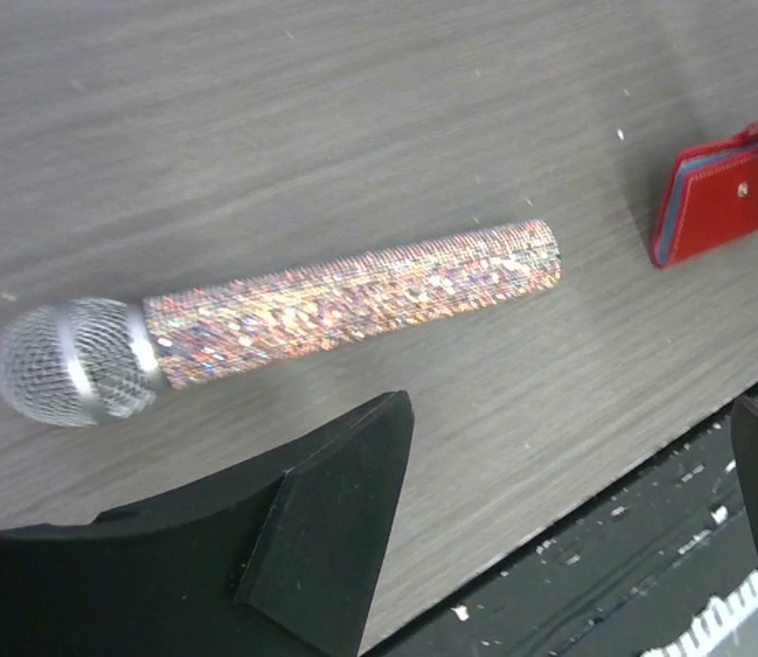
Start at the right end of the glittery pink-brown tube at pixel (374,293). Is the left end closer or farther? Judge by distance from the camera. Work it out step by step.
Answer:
Ends: left (154,350); right (557,246)
Axis, right to left (right, down, forward): x=-0.94, y=0.28, z=-0.17
Result: Closer.
